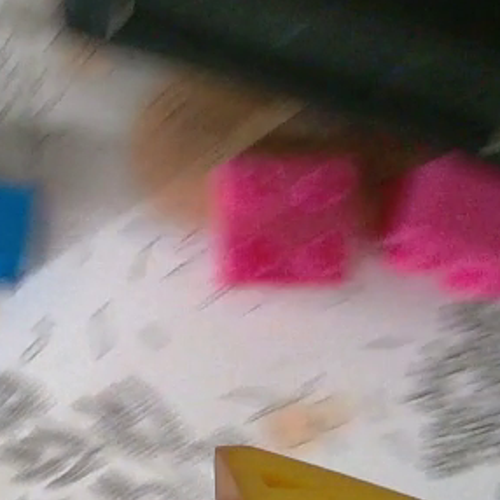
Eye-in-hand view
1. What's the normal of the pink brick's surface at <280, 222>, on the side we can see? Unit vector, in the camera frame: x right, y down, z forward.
[0.06, -0.03, -1.00]
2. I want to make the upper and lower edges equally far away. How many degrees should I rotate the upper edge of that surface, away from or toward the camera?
Turn it toward the camera by 4°.
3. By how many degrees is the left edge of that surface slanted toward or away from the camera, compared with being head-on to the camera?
Toward the camera by 6°.
